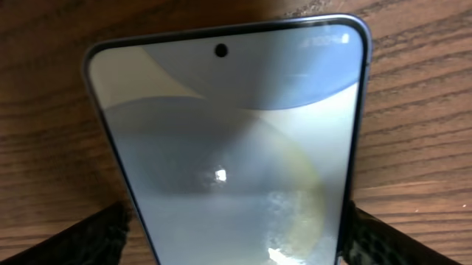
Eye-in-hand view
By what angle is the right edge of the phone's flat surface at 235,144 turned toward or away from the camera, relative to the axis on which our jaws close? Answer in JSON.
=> {"direction": "toward", "degrees": 4}
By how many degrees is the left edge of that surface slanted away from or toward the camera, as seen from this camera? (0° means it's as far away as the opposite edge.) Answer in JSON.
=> {"direction": "away", "degrees": 5}
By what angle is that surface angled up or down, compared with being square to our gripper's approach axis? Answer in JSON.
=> {"direction": "none", "degrees": 0}
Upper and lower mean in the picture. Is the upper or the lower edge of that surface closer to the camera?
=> Upper.
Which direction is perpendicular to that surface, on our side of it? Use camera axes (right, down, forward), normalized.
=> (-0.07, 0.44, -0.89)
